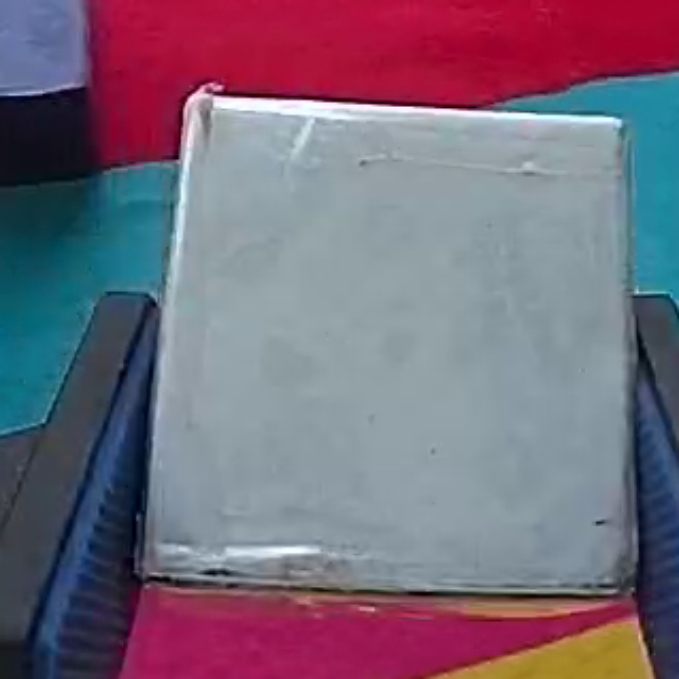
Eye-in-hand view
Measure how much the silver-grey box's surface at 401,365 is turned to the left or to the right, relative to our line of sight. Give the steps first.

Normal (right, down, forward): x=0.02, y=-0.24, z=-0.97
Result: right by 4°

